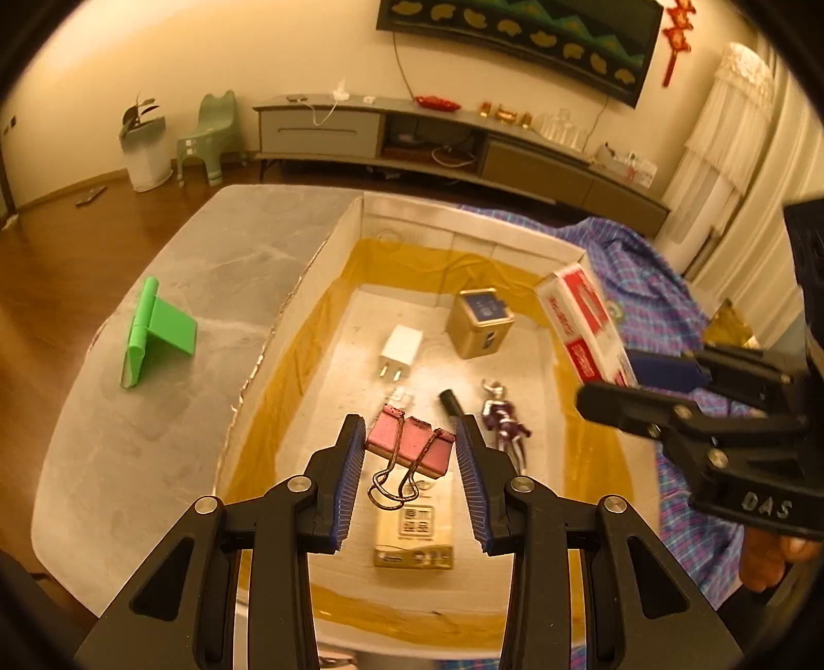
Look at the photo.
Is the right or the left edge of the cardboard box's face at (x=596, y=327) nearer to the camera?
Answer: Left.
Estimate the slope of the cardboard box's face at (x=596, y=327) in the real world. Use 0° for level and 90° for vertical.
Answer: 25°.
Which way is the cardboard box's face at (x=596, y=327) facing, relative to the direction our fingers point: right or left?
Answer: Right.
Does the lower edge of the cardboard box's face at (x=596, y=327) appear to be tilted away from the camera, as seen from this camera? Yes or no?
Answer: No.
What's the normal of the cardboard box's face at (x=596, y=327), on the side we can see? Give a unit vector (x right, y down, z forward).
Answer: [0.47, -0.35, -0.81]
